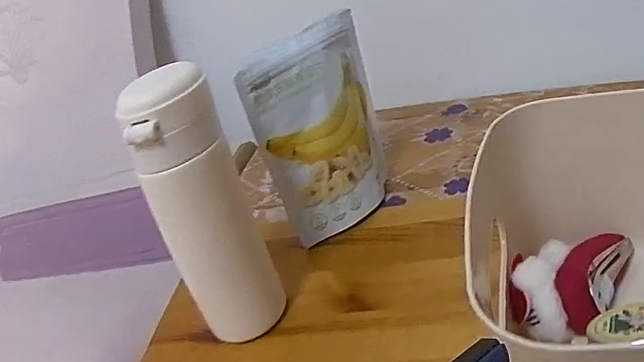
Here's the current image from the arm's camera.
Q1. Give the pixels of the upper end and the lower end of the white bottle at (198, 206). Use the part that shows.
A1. (154, 68) and (256, 338)

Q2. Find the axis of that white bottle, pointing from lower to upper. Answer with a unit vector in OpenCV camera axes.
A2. x=-0.24, y=-0.85, z=-0.47

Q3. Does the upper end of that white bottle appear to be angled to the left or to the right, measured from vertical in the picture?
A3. left

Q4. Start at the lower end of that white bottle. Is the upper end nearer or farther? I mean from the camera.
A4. nearer

